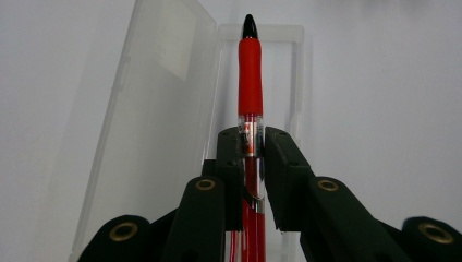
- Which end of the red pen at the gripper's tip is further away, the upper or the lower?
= The upper end
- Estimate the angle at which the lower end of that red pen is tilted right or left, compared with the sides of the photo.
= Right by 2°
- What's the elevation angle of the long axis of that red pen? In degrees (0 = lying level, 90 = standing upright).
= 5°
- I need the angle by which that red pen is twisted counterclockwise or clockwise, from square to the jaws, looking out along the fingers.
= Counterclockwise by 1°
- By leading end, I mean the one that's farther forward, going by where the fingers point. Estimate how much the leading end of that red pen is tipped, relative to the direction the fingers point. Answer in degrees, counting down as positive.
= -62
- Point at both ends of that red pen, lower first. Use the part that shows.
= [255, 261] and [248, 14]
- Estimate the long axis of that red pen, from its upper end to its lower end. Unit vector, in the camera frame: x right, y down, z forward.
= (0.01, 0.98, -0.18)
